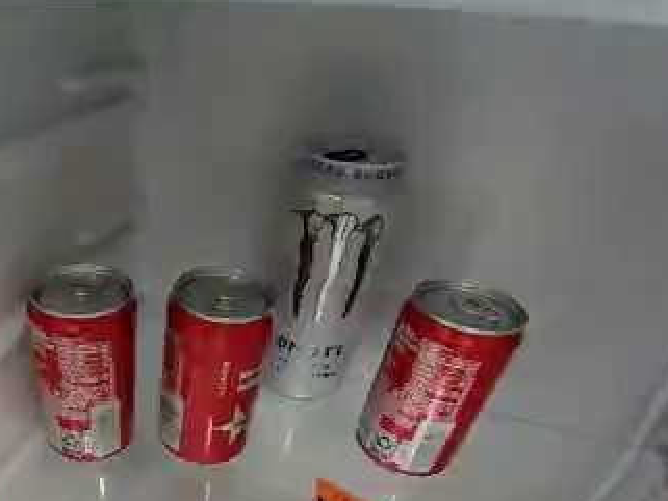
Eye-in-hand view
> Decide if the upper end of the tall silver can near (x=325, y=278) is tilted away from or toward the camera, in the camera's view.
Toward.
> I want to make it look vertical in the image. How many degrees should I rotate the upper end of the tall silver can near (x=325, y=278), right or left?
Turn it 13 degrees left.
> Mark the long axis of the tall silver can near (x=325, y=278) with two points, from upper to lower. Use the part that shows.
(x=355, y=141) and (x=298, y=398)
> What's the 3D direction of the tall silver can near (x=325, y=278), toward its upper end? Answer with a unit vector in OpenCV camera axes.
(0.16, -0.92, -0.36)
